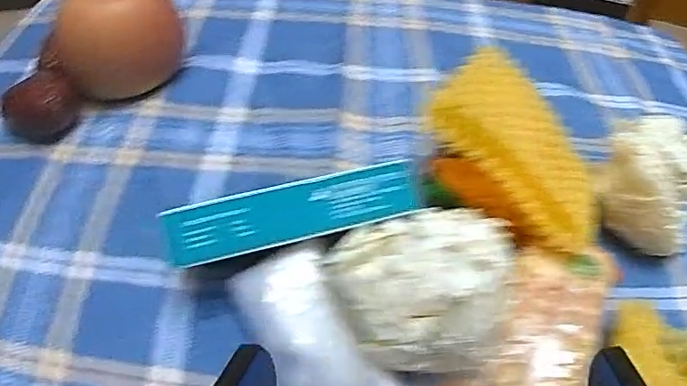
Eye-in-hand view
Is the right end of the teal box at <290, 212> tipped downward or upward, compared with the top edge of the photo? upward
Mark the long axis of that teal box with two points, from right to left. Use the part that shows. <416, 182> and <165, 244>
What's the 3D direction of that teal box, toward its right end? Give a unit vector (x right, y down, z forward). [0.95, -0.23, 0.21]
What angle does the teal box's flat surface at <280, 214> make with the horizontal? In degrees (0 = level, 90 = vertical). 38 degrees
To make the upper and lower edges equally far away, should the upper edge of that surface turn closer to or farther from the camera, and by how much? turn it closer to the camera by 5 degrees
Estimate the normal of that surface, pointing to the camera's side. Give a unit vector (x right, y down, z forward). [0.19, -0.13, -0.97]
